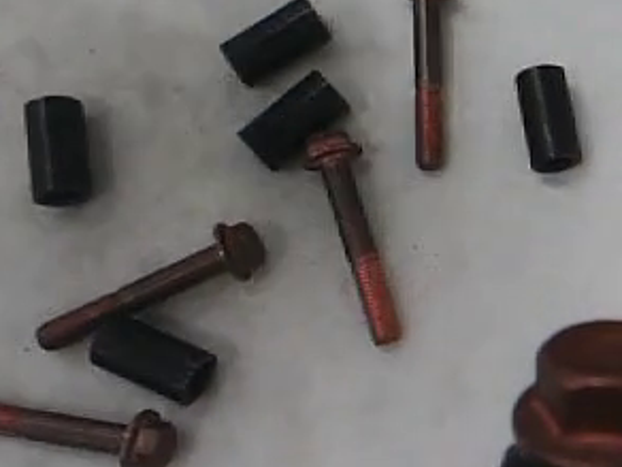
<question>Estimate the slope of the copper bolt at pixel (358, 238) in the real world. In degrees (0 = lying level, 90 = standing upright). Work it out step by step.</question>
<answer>Ends: lower (391, 343); upper (326, 133)
Axis, upper to lower (right, down, forward): [0.27, 0.92, -0.28]
Up: [-0.28, -0.21, -0.94]
Result: 0 deg</answer>
